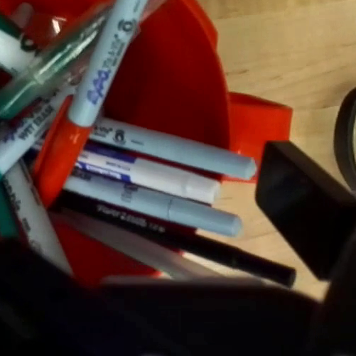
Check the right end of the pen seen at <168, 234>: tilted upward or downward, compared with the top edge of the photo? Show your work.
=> Ends: right <294, 279>; left <59, 196>
Result: down
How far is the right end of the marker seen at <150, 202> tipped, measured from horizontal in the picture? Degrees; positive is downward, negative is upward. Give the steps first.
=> Ends: right <241, 228>; left <66, 179>
Result: 16
